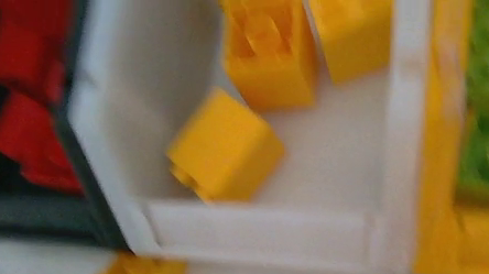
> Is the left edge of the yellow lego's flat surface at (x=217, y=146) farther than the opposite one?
Yes.
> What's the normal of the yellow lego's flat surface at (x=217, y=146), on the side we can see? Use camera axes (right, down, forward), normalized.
x=-0.32, y=-0.38, z=-0.87
